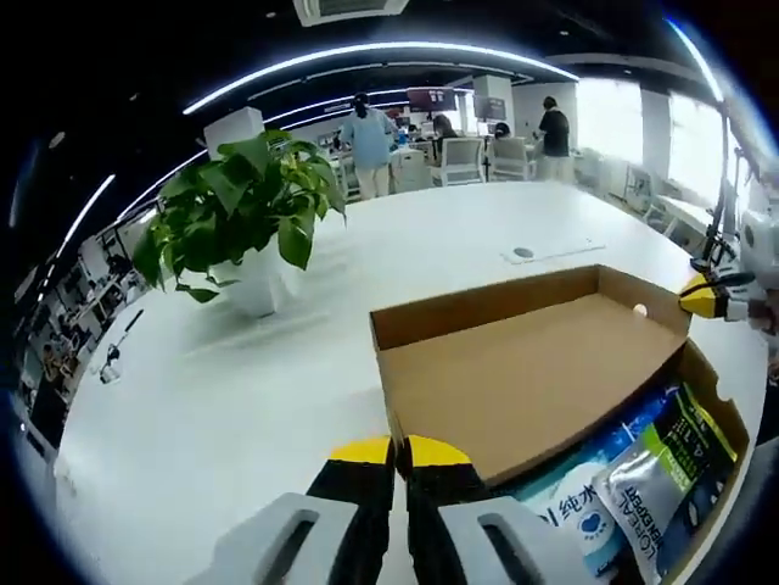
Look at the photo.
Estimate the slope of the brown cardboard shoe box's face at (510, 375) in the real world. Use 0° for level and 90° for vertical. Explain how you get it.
Normal (right, down, forward): x=-0.17, y=-0.90, z=-0.41
Up: x=-0.16, y=-0.80, z=-0.58
Result: 11°

